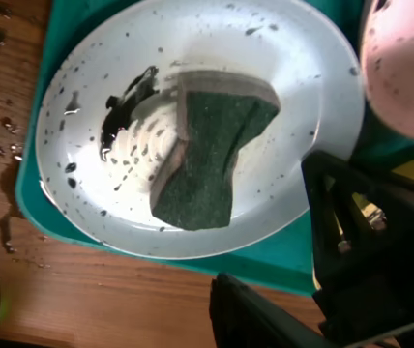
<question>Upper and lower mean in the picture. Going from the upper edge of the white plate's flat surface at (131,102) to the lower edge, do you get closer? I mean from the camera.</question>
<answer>No</answer>
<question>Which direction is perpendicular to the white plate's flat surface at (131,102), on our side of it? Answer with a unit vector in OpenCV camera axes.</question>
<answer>(0.22, 0.60, -0.77)</answer>
